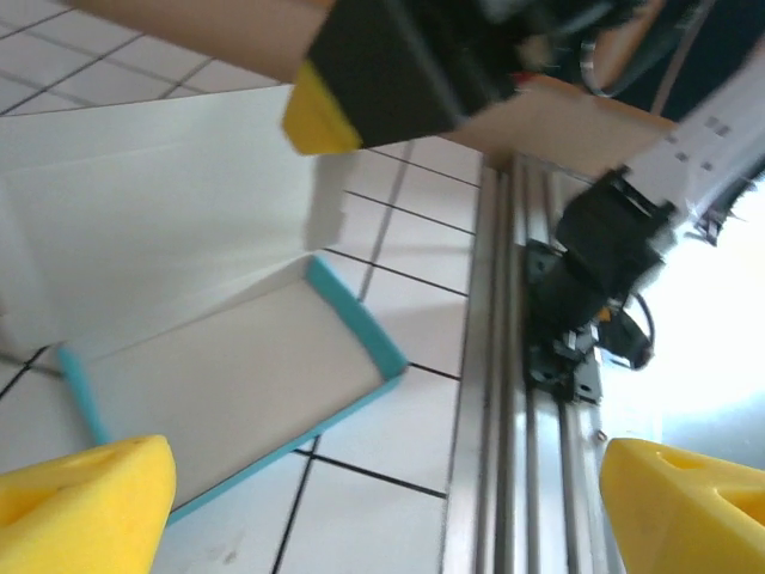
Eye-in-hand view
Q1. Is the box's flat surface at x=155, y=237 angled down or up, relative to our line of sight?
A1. down

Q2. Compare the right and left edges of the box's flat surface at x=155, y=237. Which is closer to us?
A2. the left edge

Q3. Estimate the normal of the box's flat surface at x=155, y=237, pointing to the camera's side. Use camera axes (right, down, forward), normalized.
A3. (0.63, 0.66, -0.42)

